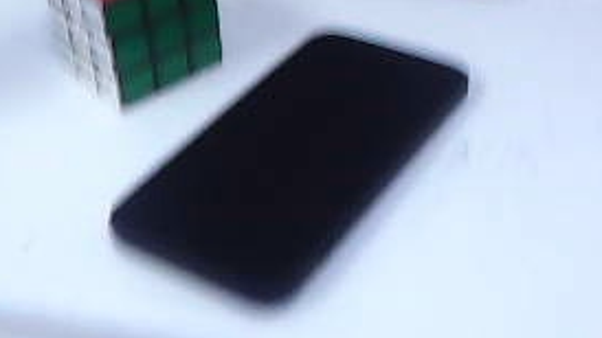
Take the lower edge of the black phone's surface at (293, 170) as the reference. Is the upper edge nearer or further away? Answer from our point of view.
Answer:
Further away
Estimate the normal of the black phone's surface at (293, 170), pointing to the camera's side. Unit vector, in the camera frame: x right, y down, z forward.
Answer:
[-0.04, -0.76, -0.64]
